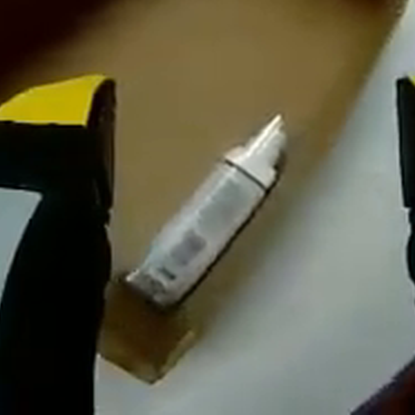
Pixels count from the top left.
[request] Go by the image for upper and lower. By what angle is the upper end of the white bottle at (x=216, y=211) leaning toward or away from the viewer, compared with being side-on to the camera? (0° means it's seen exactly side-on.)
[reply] Away from the viewer by 18°
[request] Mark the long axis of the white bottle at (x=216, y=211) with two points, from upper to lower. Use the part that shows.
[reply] (x=286, y=121) and (x=141, y=294)
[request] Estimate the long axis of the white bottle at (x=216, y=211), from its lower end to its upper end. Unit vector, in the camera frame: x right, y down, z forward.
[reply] (0.59, -0.75, 0.29)
